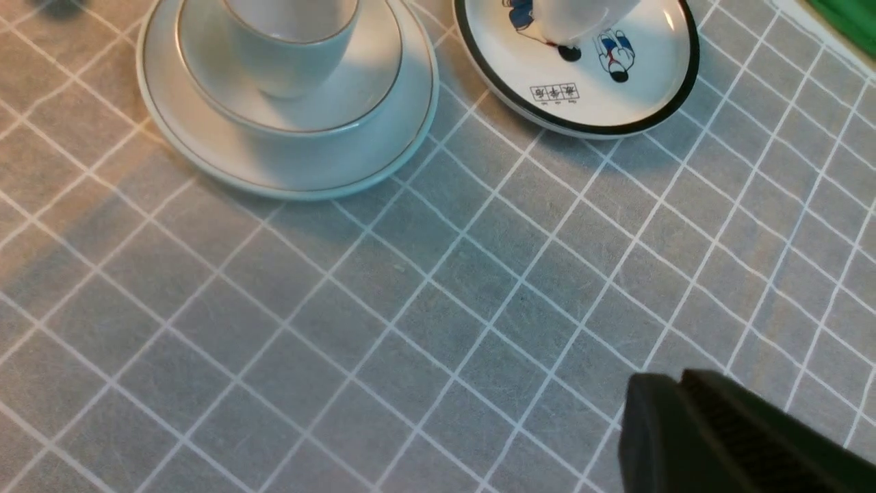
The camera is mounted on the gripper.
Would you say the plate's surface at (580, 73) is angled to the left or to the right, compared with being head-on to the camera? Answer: To the right.
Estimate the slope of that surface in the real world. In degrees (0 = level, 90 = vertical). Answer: 1°.
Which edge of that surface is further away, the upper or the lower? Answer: The upper edge.
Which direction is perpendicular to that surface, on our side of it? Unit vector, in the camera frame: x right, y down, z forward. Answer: x=0.20, y=-0.33, z=-0.92
